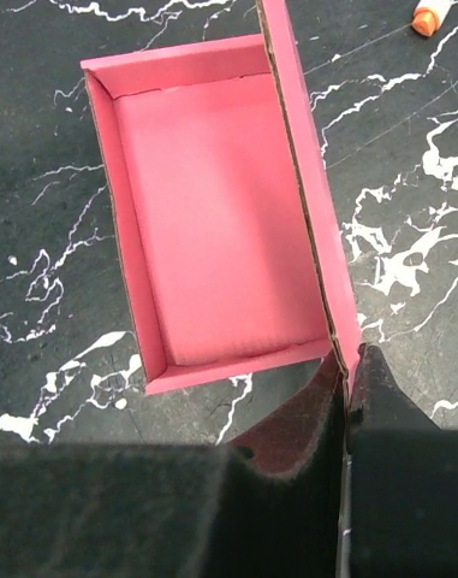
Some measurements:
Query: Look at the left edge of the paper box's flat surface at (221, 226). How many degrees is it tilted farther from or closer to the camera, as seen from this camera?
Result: 10° farther from the camera
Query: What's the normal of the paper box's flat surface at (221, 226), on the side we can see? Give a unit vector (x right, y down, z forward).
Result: (-0.15, -0.06, -0.99)
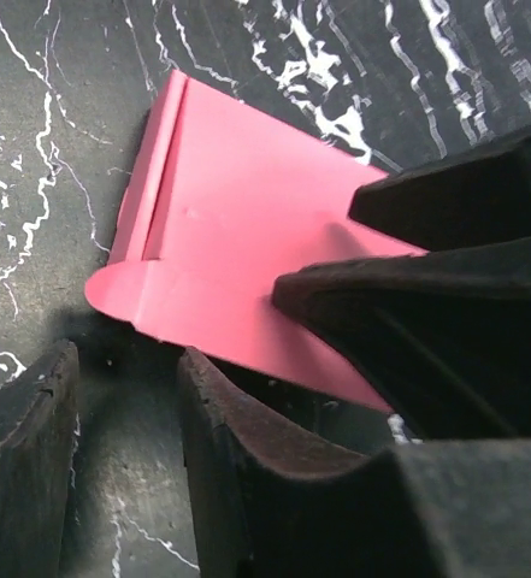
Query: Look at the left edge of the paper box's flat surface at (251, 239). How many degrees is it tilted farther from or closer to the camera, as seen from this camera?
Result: 40° closer to the camera
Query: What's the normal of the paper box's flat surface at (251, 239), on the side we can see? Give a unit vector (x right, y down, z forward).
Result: (0.61, -0.33, -0.72)
